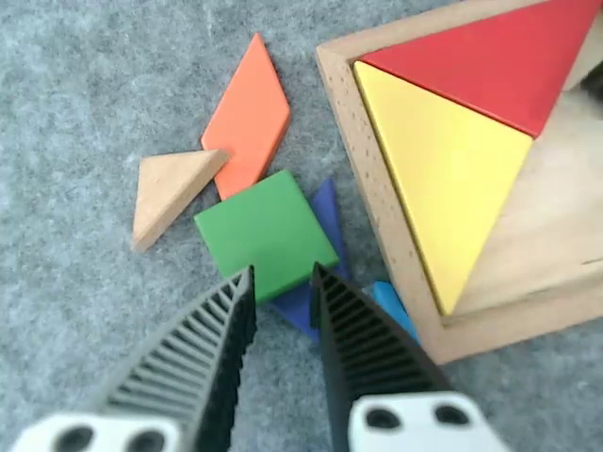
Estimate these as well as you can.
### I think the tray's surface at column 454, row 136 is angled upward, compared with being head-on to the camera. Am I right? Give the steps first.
Normal (right, down, forward): [-0.06, -0.21, -0.98]
Result: Yep

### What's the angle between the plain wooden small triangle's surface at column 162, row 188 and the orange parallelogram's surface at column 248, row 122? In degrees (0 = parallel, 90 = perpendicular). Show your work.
Normal (right, down, forward): [-0.30, -0.25, -0.92]
Other normal: [-0.09, -0.22, -0.97]
Result: 13°

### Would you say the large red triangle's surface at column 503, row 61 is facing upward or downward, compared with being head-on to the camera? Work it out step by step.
Normal (right, down, forward): [-0.06, -0.22, -0.97]
Result: Upward

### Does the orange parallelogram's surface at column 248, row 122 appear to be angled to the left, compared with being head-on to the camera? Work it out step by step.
Normal (right, down, forward): [-0.09, -0.22, -0.97]
Result: Yep

